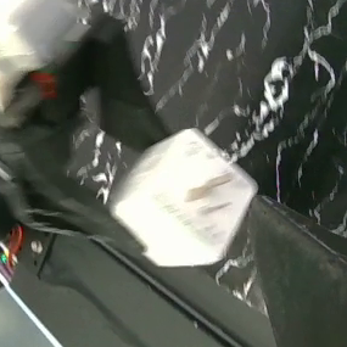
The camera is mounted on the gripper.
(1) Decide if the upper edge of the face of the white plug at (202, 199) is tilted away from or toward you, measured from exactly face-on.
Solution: away
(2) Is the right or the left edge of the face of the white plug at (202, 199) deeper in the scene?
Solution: right
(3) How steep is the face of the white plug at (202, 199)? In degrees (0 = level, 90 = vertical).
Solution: 67°
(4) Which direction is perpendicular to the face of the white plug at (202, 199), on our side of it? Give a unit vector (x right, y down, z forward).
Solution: (0.49, -0.19, -0.85)
